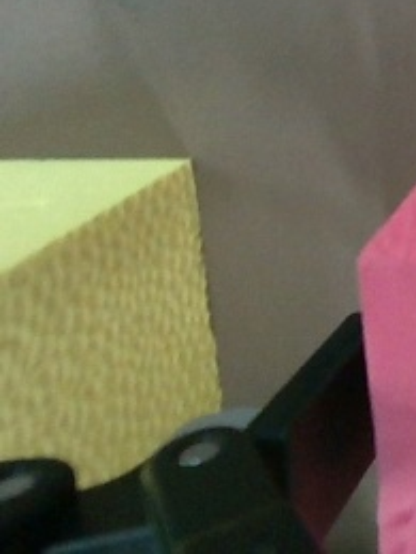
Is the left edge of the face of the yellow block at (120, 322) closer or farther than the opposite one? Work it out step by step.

Normal (right, down, forward): [0.88, 0.04, -0.47]
Result: Closer

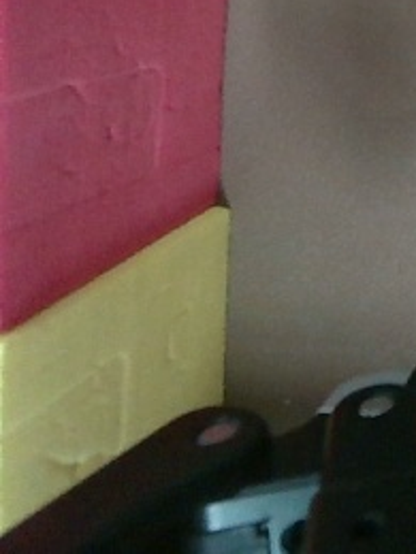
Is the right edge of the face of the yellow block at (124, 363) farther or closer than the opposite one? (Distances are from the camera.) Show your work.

Normal (right, down, forward): [0.86, 0.18, -0.48]
Result: Farther

